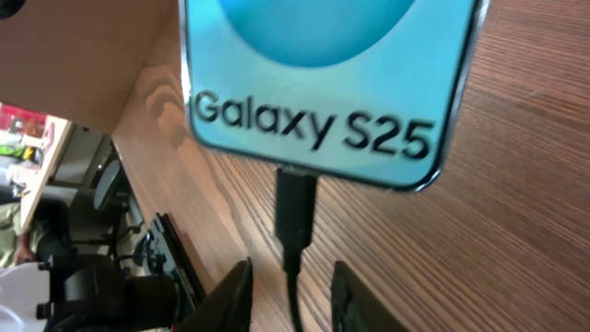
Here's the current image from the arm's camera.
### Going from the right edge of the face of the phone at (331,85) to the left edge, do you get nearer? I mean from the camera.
No

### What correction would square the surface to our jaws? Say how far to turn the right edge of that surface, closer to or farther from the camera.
Turn it farther from the camera by 24°

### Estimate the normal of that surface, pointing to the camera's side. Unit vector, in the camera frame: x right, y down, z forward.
[-0.41, 0.24, -0.88]

